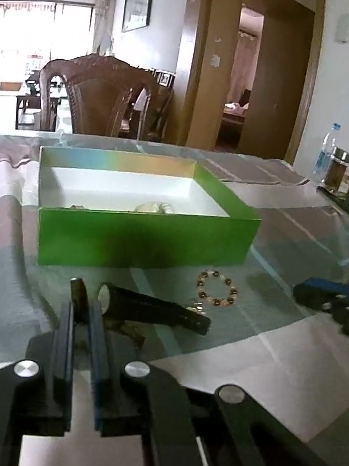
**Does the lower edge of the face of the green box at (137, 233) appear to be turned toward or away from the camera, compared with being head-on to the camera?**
Away

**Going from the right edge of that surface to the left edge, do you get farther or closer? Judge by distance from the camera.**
Closer

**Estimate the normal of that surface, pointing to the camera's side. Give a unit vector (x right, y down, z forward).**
(0.35, 0.58, -0.74)

